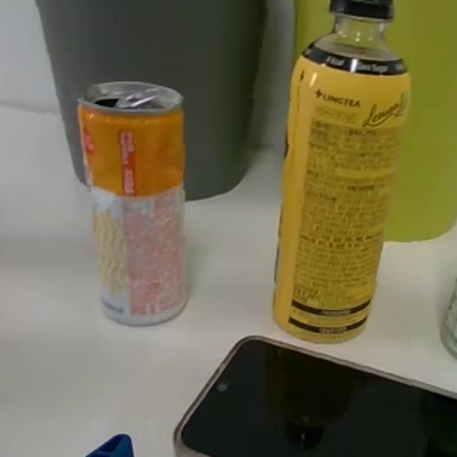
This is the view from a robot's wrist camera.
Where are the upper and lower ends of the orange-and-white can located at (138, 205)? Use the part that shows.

(129, 81) and (147, 323)

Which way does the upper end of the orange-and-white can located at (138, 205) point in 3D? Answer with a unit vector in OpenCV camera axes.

x=0.02, y=-0.89, z=-0.46

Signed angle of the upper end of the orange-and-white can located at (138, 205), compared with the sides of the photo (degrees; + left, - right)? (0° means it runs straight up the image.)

4

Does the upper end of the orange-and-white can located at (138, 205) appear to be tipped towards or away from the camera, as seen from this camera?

Towards

